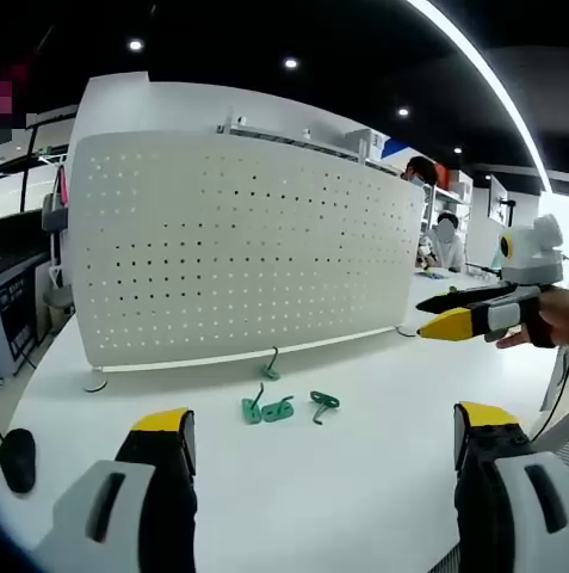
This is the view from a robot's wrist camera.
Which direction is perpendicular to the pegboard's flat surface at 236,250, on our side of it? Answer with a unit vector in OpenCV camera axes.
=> [0.41, 0.28, -0.87]
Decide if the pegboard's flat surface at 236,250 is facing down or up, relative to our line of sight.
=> down
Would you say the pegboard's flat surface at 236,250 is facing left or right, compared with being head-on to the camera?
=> right
